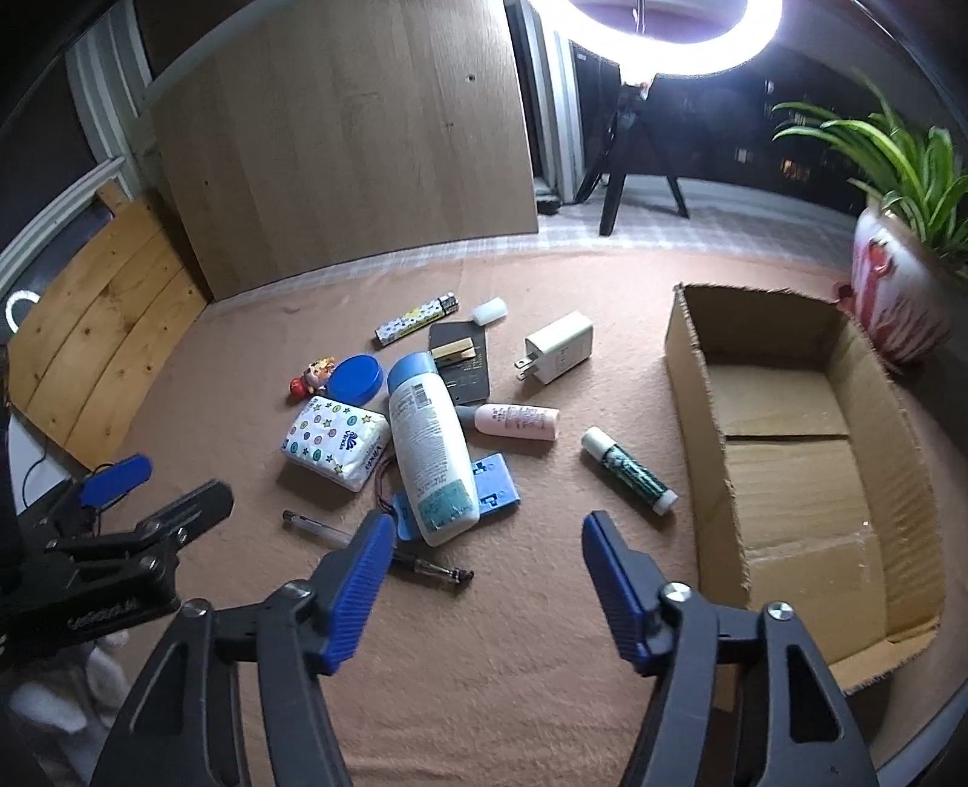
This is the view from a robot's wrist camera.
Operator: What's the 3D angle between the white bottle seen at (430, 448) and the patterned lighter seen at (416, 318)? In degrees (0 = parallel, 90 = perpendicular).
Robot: 78 deg
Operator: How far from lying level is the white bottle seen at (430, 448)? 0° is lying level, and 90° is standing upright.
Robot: 2 deg
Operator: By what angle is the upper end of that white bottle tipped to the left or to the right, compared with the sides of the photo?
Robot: left by 14 deg
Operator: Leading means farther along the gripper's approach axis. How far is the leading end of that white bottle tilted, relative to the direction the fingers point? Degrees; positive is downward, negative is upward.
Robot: -39
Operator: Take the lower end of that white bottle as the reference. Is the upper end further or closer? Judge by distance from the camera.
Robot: further
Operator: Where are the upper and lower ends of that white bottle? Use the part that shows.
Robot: (409, 354) and (454, 541)
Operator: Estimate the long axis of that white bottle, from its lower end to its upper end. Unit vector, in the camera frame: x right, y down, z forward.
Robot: x=-0.28, y=-0.73, z=0.62
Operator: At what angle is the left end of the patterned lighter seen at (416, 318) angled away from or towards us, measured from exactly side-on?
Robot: towards by 6 deg
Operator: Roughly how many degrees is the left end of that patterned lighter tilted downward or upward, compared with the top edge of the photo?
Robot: down by 27 deg
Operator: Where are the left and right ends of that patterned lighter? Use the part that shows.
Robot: (377, 339) and (457, 299)
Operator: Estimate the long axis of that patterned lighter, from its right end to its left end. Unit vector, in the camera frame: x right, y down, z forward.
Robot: x=-0.86, y=0.47, z=-0.17
